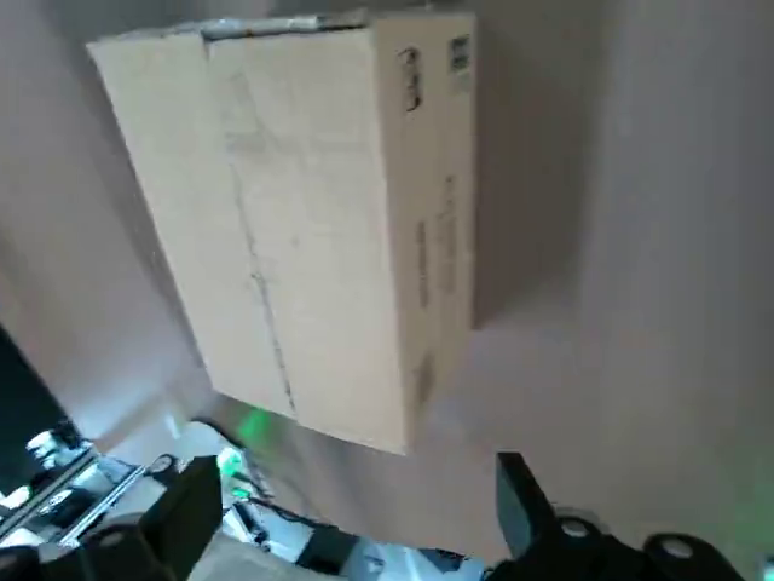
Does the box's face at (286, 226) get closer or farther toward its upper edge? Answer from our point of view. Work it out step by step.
Normal (right, down, forward): x=-0.43, y=0.49, z=-0.76
Result: closer
